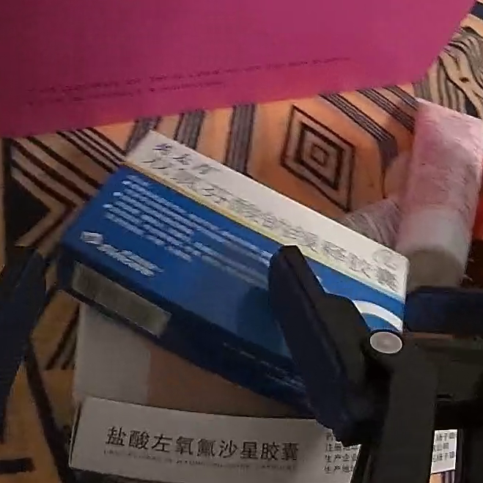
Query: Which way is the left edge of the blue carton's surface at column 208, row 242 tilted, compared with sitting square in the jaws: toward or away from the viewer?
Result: Toward.
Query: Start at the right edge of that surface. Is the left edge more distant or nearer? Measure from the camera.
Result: Nearer.
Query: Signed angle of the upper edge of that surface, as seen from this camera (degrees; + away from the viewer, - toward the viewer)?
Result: 33
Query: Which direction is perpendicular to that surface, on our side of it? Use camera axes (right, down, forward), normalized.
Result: (0.32, -0.52, -0.79)
